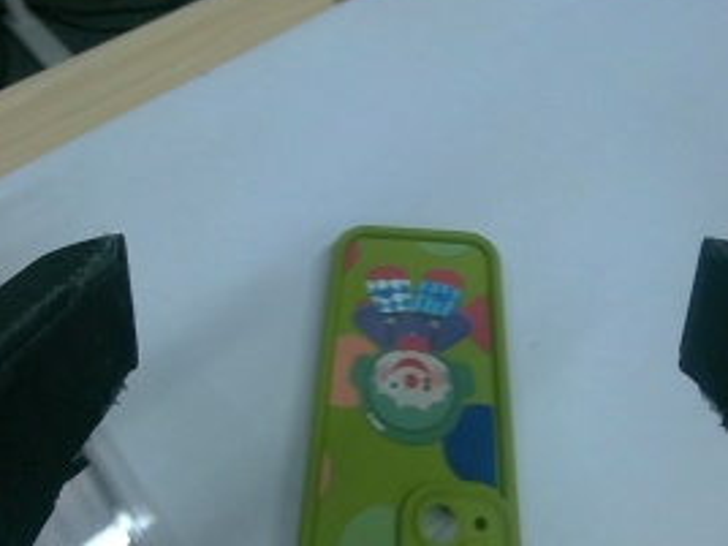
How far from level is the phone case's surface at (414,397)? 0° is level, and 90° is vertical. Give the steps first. Normal (right, down, forward): [0.01, -0.53, -0.85]
Up: [0.02, -0.53, -0.85]
Result: 0°
